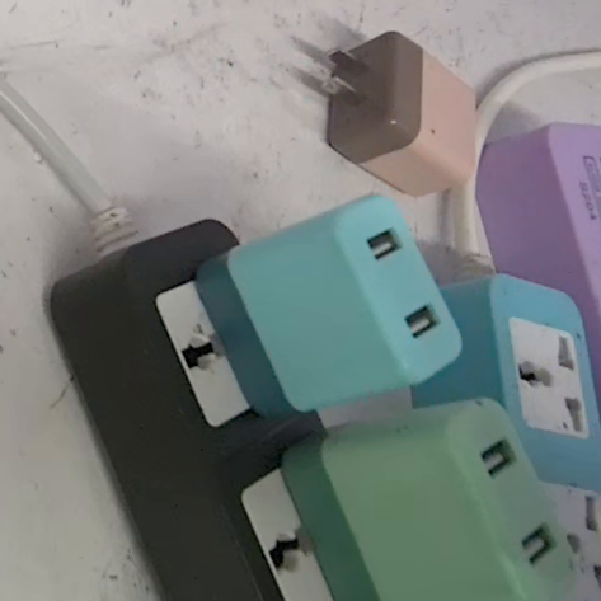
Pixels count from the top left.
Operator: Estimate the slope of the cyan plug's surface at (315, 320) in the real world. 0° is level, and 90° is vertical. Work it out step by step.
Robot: Normal (right, down, forward): (-0.39, 0.33, -0.86)
Up: (0.74, -0.21, -0.63)
Result: 79 degrees.
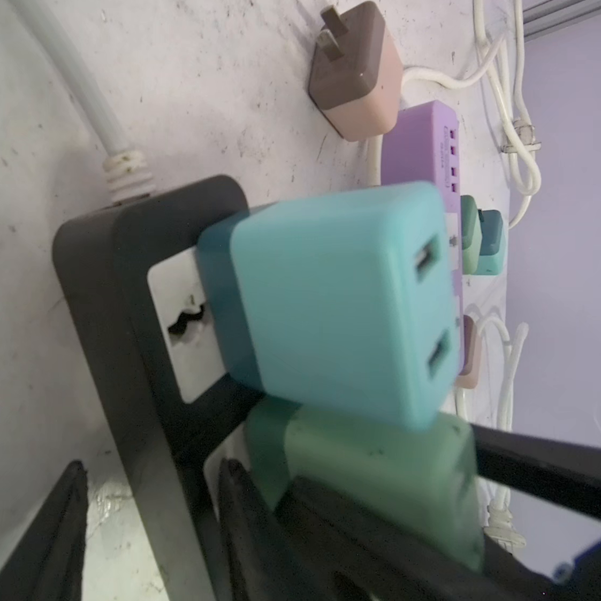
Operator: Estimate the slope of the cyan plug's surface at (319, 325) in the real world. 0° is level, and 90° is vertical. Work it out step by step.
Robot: Normal (right, down, forward): (-0.46, 0.41, -0.79)
Up: (0.86, 0.04, -0.51)
Result: 89 degrees.
